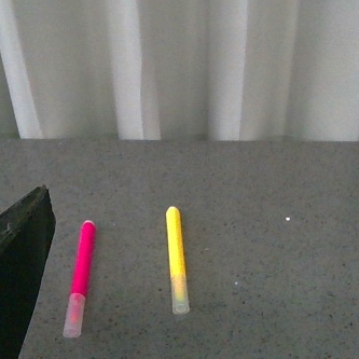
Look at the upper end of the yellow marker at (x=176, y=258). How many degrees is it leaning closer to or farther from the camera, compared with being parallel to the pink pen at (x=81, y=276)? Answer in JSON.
{"direction": "closer", "degrees": 4}
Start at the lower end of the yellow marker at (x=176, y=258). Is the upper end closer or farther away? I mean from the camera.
farther away
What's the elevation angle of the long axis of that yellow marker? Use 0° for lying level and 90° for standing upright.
8 deg
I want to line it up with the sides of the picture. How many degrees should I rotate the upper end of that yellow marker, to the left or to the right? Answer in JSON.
{"turn": "right", "degrees": 5}
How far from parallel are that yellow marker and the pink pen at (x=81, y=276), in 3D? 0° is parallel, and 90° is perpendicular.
4 deg
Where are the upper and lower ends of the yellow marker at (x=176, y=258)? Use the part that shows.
(x=172, y=206) and (x=181, y=314)
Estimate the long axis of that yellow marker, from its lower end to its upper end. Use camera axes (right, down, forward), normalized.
x=-0.08, y=-0.71, z=0.70
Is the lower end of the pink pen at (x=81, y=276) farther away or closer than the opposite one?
closer
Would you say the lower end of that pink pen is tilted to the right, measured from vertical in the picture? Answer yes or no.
no
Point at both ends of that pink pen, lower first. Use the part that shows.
(x=71, y=337) and (x=89, y=220)
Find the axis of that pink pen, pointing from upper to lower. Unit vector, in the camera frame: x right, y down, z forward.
x=0.05, y=0.67, z=-0.74
